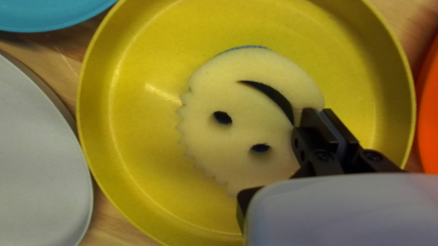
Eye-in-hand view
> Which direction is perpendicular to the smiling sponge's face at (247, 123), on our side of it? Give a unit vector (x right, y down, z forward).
x=-0.20, y=0.45, z=-0.87
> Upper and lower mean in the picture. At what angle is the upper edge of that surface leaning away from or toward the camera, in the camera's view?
toward by 27 degrees
